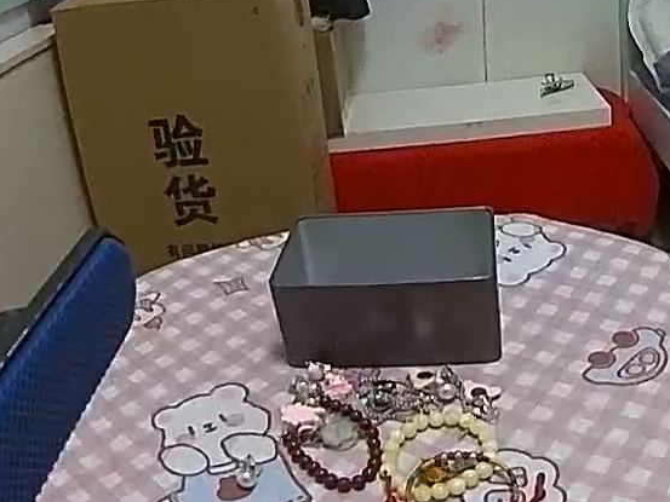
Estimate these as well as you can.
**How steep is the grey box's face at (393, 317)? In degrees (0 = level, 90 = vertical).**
90°

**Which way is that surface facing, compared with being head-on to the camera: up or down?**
Down

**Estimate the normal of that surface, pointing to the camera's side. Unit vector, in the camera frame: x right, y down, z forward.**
(-0.16, 0.51, -0.85)

